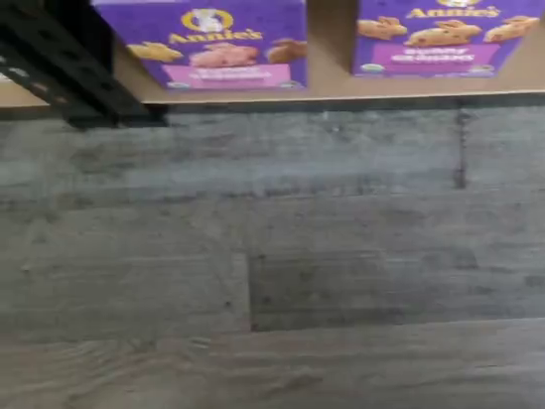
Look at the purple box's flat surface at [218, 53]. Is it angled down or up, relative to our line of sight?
down

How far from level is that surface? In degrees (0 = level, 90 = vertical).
88 degrees

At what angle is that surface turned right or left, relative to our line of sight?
2 degrees right

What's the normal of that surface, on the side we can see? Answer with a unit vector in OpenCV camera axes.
x=0.04, y=0.99, z=-0.12

